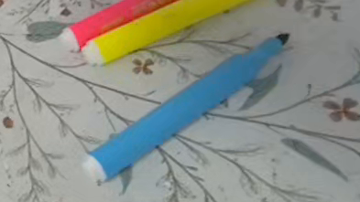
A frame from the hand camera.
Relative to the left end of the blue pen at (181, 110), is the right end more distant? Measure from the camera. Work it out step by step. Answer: Ends: right (289, 36); left (87, 174)
Axis, left to right (right, down, forward): x=0.70, y=-0.55, z=0.45
Result: Yes
